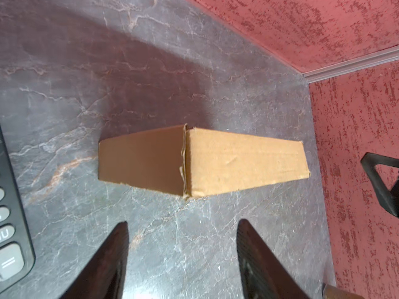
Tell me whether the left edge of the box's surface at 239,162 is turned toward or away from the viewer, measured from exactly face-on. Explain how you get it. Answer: Normal (right, down, forward): x=0.72, y=-0.08, z=-0.69
Result: toward the viewer
